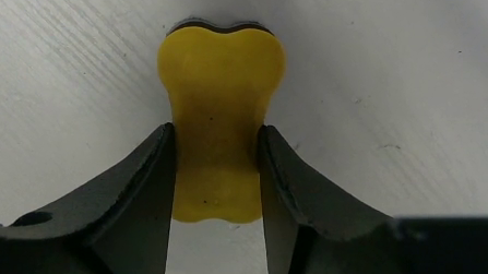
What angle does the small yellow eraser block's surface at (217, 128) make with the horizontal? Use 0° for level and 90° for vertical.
2°.
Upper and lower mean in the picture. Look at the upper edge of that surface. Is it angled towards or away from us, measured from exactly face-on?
Towards us.
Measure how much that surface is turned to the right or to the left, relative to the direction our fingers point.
0°.
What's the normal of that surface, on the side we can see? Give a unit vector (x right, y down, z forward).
(0.01, 0.45, -0.89)
